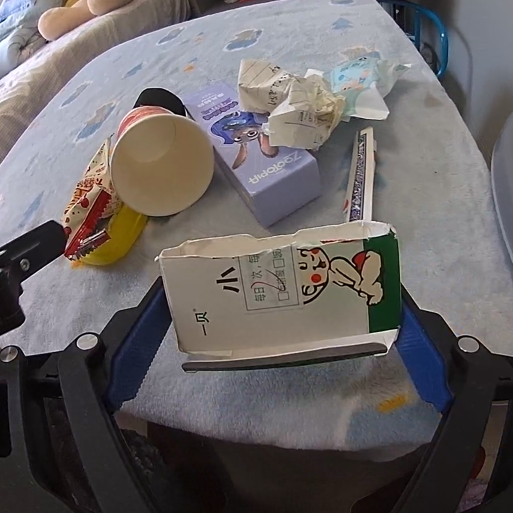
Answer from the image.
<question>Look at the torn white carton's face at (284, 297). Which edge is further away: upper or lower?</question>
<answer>The lower edge.</answer>
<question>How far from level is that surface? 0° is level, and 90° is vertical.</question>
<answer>42 deg.</answer>
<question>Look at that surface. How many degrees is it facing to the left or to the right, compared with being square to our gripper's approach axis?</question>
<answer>3 deg to the left.</answer>
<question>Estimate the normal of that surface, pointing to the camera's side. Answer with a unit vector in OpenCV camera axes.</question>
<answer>x=-0.12, y=0.21, z=-0.97</answer>
